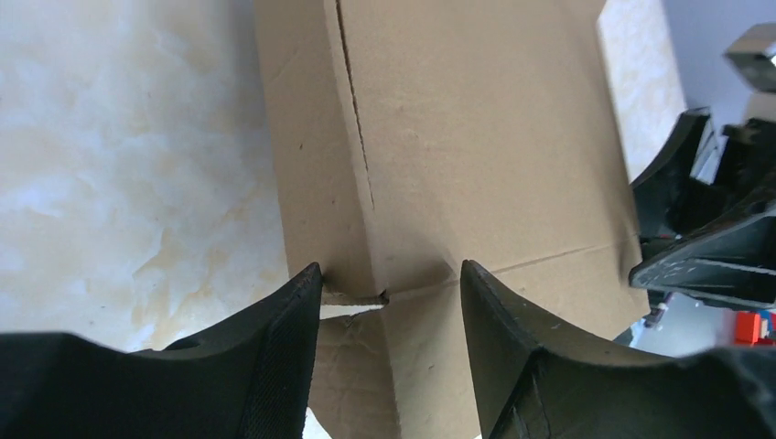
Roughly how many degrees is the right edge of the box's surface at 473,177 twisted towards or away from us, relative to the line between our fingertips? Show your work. Normal (right, down, forward): x=0.63, y=-0.17, z=-0.76
Line between the fingertips: x=1.00, y=0.00, z=-0.02
Result: away by 40 degrees
